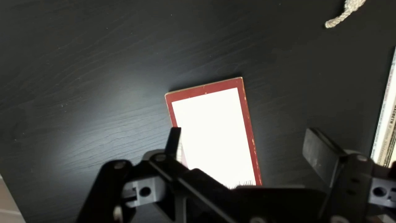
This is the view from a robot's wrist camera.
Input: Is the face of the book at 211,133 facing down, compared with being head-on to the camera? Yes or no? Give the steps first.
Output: Normal (right, down, forward): x=-0.05, y=0.24, z=-0.97
Result: Yes
